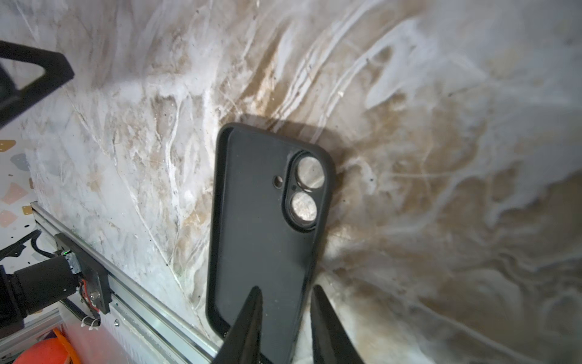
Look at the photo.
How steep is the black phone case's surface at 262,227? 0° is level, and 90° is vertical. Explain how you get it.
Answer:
Normal (right, down, forward): (-0.48, 0.19, -0.85)
Up: (-0.49, 0.19, -0.85)
Result: 0°
